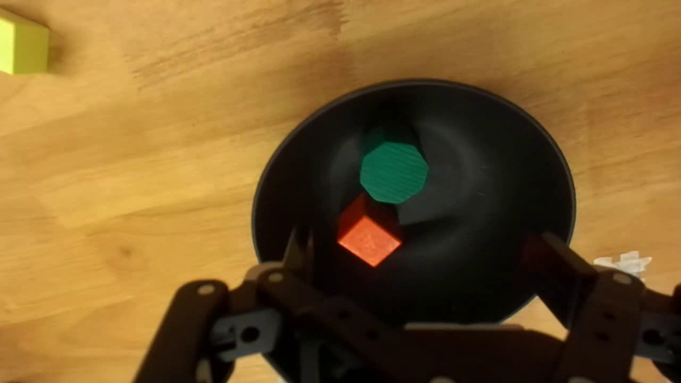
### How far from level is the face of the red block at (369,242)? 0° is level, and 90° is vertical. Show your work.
Normal (right, down, forward): [-0.07, 0.41, -0.91]
Up: [-0.04, 0.48, -0.88]
Result: 5°

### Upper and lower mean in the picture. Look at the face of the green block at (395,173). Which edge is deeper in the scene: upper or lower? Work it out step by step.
Normal (right, down, forward): [-0.07, 0.47, -0.88]
Result: the lower edge

